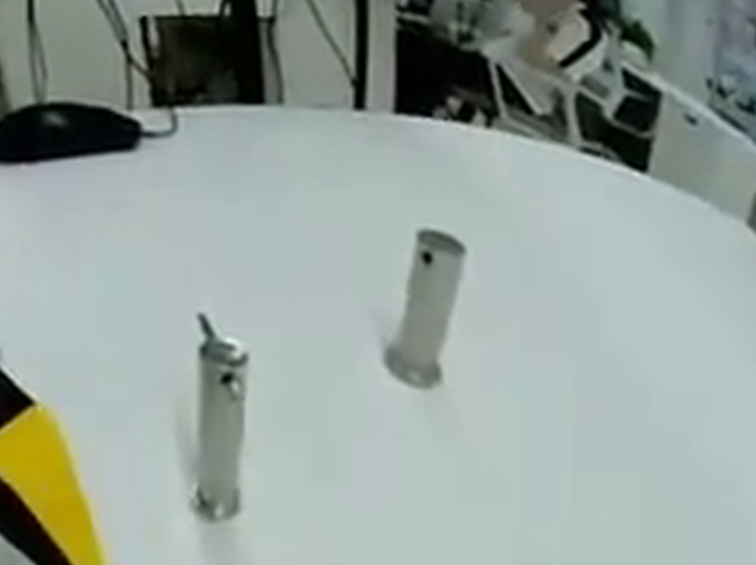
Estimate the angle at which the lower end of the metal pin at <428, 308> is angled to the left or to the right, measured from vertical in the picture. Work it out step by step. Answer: Ends: lower <408, 383>; upper <444, 233>
Result: Left by 13 degrees.
